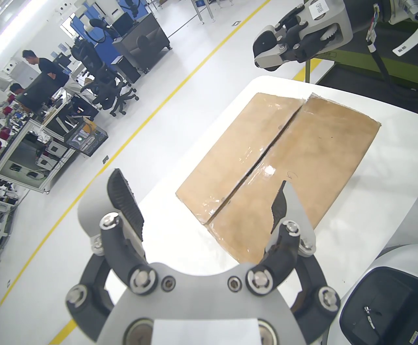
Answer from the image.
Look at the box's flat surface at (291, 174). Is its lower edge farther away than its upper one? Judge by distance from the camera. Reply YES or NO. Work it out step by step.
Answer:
Normal (right, down, forward): [-0.38, -0.39, -0.84]
Result: NO
